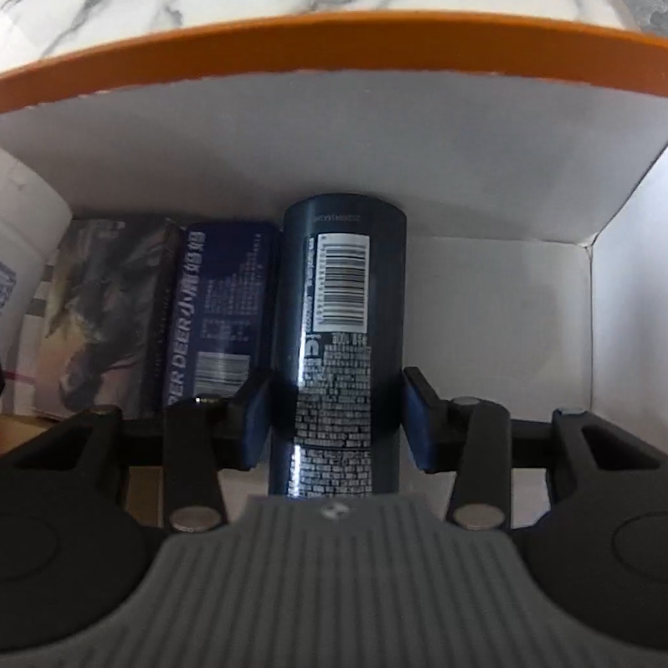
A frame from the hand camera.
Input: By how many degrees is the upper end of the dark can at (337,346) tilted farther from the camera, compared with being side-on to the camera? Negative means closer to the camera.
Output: 11
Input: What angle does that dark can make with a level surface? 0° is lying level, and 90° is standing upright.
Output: 2 degrees
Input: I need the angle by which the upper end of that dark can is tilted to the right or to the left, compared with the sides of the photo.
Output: Right by 3 degrees
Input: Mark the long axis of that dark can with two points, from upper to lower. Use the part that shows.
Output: (345,193) and (330,498)
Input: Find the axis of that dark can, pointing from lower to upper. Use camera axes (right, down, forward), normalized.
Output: x=0.05, y=-0.98, z=0.20
